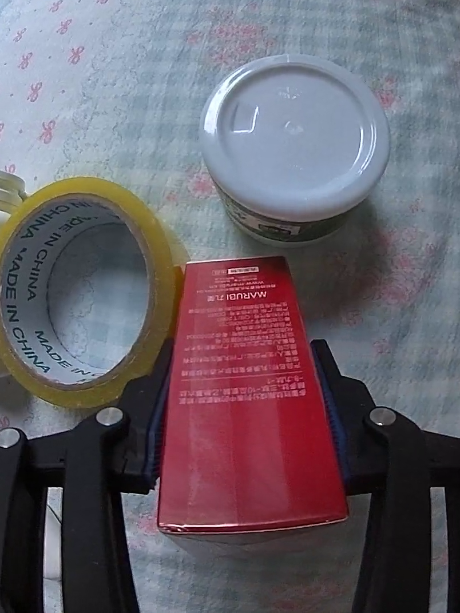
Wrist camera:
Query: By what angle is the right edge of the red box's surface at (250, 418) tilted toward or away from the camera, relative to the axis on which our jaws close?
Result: toward by 3 degrees
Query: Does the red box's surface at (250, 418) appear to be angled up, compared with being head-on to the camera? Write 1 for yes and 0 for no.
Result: 1
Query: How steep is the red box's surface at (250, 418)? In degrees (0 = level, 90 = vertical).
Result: 50 degrees
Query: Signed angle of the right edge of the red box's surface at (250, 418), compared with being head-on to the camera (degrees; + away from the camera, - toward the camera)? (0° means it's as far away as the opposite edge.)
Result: -2
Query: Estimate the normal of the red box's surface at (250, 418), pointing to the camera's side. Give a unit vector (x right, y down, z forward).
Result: x=-0.07, y=-0.78, z=-0.62
